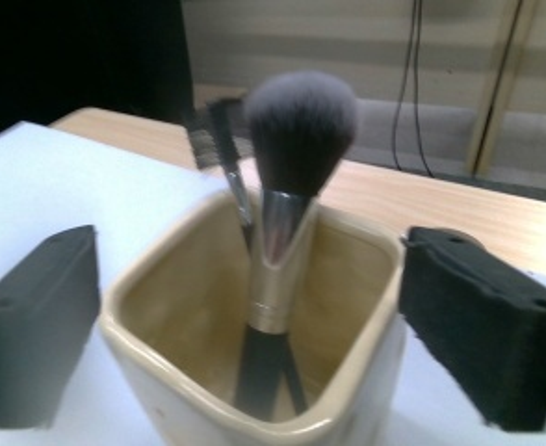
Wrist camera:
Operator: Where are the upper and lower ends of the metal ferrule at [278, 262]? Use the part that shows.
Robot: [292, 194] and [264, 332]
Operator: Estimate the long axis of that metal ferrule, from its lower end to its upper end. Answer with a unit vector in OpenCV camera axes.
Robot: x=0.18, y=-0.95, z=-0.26
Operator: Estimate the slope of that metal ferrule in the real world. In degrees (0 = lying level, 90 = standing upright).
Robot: 61°
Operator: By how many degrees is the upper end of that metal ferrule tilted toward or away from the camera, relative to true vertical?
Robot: 24° away from the camera
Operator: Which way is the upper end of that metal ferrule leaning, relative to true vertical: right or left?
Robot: right
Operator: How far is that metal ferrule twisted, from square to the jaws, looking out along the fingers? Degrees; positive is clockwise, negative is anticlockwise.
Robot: 8
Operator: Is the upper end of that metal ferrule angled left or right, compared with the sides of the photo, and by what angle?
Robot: 11° right
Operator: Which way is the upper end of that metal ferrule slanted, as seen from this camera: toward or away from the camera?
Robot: toward the camera
